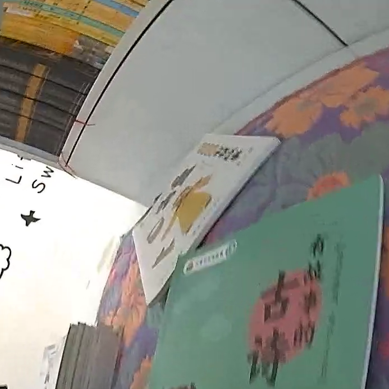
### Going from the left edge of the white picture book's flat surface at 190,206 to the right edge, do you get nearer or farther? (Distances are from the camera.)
nearer

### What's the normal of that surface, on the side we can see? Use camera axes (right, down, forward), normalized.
x=-0.81, y=-0.53, z=-0.27

